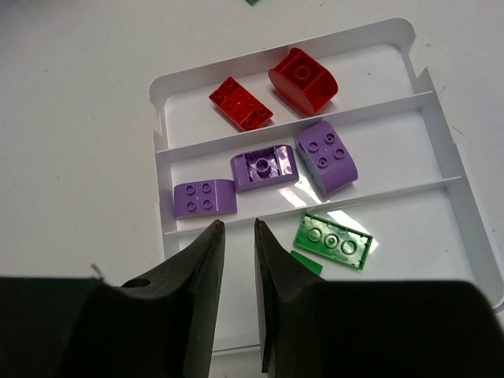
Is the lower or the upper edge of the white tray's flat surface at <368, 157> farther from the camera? upper
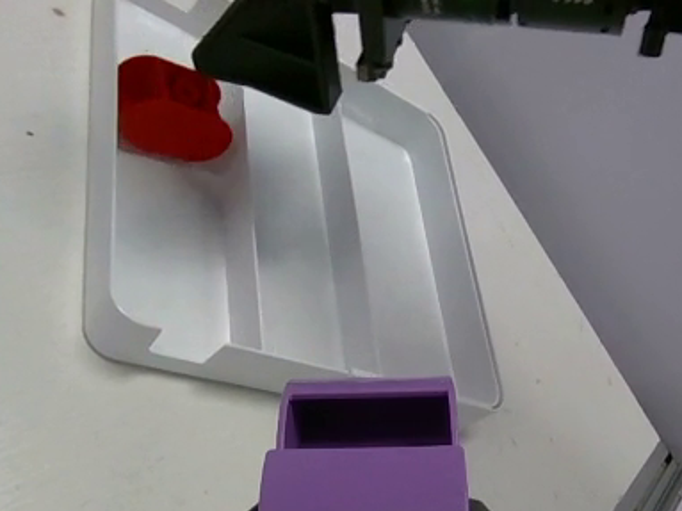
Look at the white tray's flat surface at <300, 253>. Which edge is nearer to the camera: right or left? left
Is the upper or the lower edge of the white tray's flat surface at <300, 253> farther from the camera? upper
